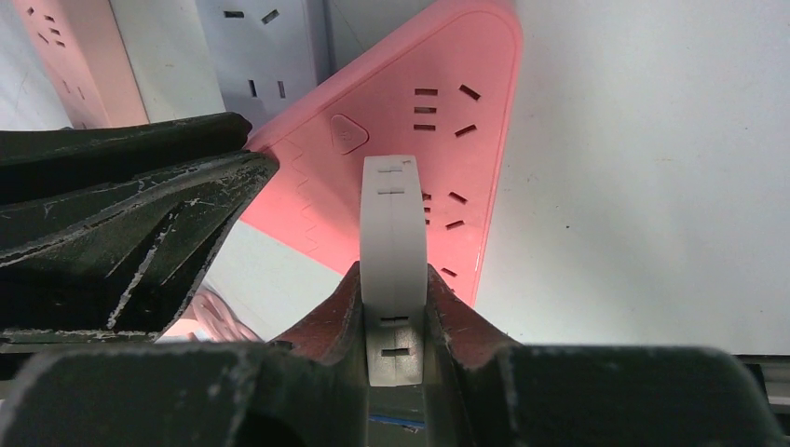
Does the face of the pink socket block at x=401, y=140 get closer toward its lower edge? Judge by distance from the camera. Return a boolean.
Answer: false
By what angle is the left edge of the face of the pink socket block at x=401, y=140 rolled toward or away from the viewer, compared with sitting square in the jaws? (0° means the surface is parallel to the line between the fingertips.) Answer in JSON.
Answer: {"direction": "away", "degrees": 6}
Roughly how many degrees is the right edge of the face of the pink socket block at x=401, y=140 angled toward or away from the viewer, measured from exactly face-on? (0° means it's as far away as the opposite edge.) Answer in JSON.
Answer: {"direction": "toward", "degrees": 6}
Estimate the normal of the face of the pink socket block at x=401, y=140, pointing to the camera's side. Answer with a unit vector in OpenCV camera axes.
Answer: x=-0.11, y=0.65, z=-0.75
